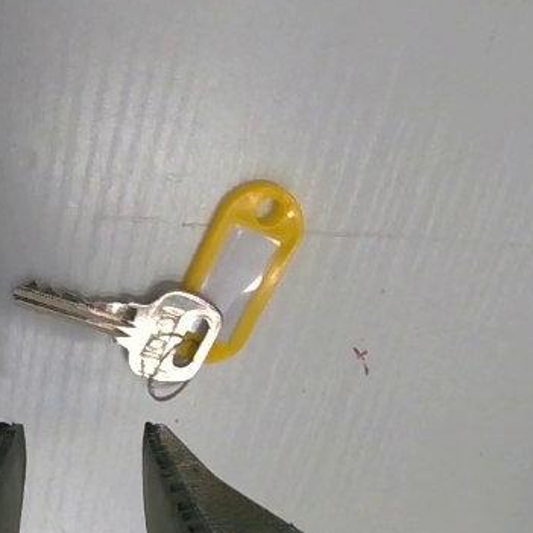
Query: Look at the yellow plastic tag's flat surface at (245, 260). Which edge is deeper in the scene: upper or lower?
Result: the lower edge
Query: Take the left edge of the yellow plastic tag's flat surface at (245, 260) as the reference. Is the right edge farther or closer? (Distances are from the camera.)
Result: farther
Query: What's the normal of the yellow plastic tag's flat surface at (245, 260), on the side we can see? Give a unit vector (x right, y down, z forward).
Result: [0.41, 0.37, -0.84]
